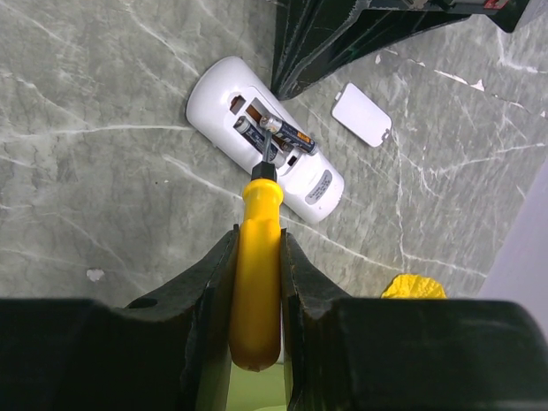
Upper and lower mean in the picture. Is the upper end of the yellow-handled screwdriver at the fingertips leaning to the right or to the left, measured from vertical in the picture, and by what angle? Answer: 4 degrees right
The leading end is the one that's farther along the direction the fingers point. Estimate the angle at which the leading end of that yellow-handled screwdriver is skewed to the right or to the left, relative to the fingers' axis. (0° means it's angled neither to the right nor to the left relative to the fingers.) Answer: 1 degree right
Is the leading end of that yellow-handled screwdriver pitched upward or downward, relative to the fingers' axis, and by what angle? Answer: 6 degrees down
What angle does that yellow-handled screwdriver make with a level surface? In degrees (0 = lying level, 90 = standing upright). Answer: 52 degrees
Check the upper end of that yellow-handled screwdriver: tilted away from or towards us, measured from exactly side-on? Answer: away
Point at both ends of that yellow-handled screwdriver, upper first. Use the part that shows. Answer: 268,132 and 252,370
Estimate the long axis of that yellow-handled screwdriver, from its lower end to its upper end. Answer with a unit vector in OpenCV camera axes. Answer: (0.03, -0.71, 0.70)
